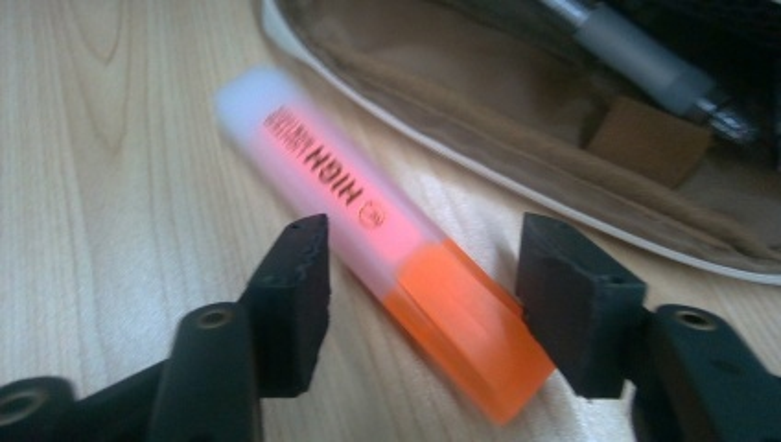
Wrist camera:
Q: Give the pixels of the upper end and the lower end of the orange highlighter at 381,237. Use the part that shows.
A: 236,76 and 530,400
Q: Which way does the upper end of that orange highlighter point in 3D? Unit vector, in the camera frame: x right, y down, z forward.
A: x=-0.65, y=-0.70, z=0.28
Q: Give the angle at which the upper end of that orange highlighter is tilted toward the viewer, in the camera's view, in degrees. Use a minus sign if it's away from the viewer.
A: -20
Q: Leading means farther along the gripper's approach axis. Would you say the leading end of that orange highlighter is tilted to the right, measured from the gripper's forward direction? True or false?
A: false
